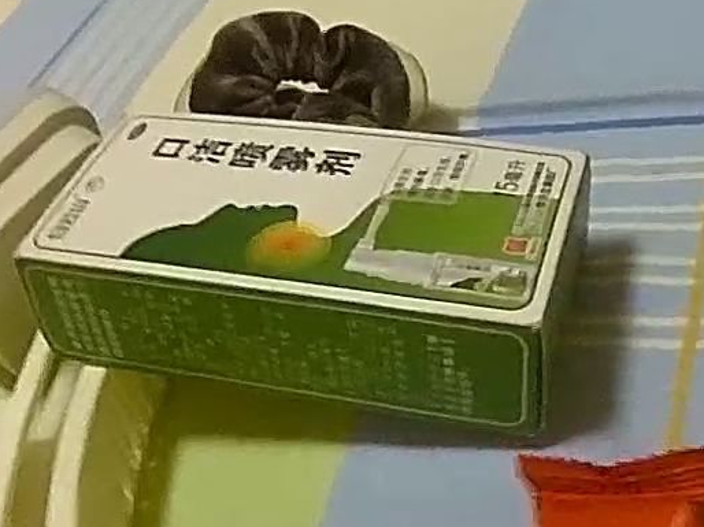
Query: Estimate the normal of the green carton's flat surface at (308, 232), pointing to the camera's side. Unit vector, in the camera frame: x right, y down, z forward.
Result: (-0.12, -0.74, -0.66)
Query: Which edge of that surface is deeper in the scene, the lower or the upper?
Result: Upper
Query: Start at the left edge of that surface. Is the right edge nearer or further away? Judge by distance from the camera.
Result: Nearer
